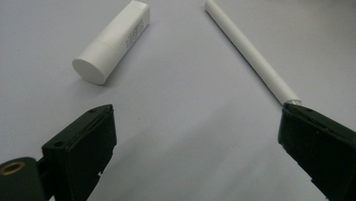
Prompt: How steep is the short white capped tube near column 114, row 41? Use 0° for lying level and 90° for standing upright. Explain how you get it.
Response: Ends: lower column 83, row 79; upper column 146, row 3
Axis, upper to lower (right, down, forward): [-0.30, 0.78, -0.55]
Up: [0.10, -0.53, -0.84]
Result: 1 degree

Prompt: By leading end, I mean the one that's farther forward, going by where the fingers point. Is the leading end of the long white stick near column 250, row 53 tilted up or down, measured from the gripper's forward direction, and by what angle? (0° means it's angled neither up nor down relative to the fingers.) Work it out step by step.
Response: Ends: upper column 207, row 0; lower column 294, row 108
Axis, lower to upper (right, down, forward): [-0.38, -0.81, 0.45]
Fingers: [0.00, -0.30, 0.95]
Result: up by 44 degrees

